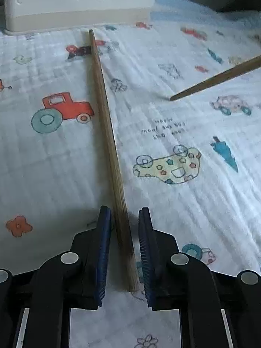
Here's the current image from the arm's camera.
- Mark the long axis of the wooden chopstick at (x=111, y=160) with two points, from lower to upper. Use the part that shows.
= (x=135, y=291) and (x=91, y=29)
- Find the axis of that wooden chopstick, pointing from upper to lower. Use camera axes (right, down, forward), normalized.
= [0.18, 0.90, -0.40]
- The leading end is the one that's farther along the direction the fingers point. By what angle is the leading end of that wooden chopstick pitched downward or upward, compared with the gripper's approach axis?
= Up by 46°
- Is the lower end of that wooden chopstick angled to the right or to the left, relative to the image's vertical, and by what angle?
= Right by 9°
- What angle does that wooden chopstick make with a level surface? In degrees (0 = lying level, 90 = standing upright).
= 1°
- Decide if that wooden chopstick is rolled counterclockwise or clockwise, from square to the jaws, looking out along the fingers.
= CCW
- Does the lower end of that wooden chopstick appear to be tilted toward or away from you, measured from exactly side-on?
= Toward
